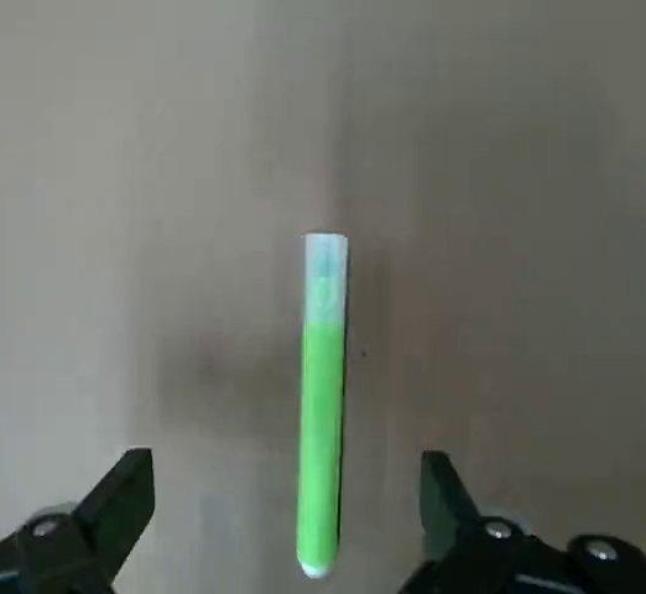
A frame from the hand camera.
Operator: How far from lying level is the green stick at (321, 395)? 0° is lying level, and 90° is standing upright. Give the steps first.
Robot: Ends: lower (312, 577); upper (329, 234)
Axis, upper to lower (right, down, forward): x=-0.05, y=1.00, z=0.08
Up: x=-0.01, y=0.08, z=-1.00
Result: 0 degrees
